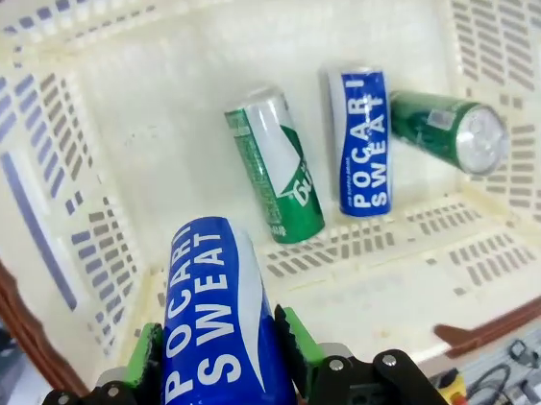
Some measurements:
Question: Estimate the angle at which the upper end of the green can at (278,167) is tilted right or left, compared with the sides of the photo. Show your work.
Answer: Ends: upper (252,94); lower (302,241)
Result: left by 19 degrees

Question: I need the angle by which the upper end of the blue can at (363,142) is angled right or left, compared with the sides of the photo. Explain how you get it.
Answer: Ends: upper (355,68); lower (366,217)
Result: left by 4 degrees

